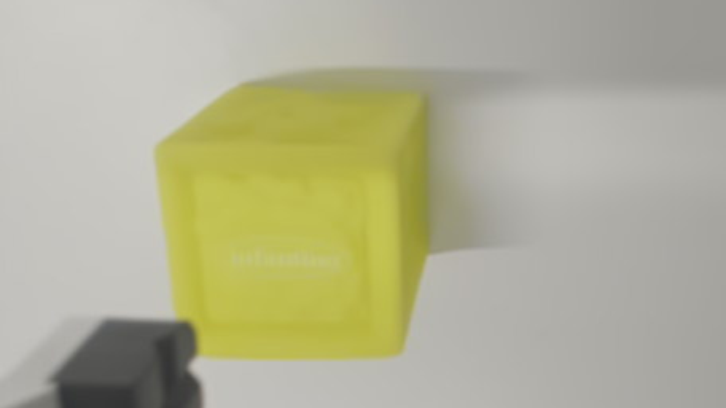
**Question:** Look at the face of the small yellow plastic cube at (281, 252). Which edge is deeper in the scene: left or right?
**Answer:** left

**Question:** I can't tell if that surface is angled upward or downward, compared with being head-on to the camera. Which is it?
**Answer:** down

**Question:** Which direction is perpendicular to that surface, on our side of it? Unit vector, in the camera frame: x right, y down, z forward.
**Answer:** (-0.23, 0.29, -0.93)

